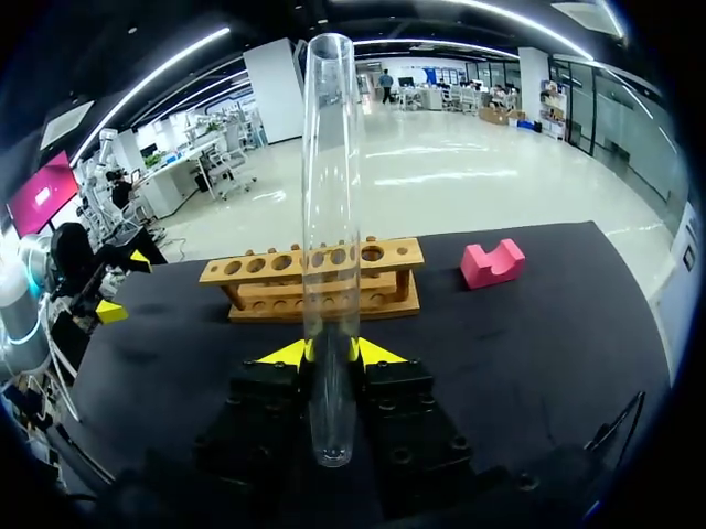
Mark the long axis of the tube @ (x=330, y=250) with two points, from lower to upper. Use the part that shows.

(x=333, y=466) and (x=332, y=34)

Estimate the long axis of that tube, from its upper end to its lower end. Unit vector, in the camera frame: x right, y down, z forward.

(0.00, 1.00, 0.08)

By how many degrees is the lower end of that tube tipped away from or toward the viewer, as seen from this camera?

Away from the viewer by 4°

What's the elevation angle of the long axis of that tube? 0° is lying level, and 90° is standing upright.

50°

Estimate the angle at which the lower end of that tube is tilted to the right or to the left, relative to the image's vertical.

0°

